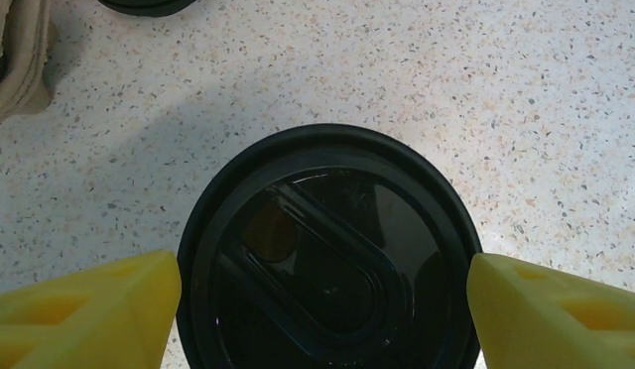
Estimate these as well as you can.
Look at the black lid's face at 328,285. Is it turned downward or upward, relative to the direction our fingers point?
Up.
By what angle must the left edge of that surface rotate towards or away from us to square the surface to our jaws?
0°.
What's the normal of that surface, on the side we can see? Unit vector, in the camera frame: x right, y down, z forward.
[-0.02, -0.09, -1.00]
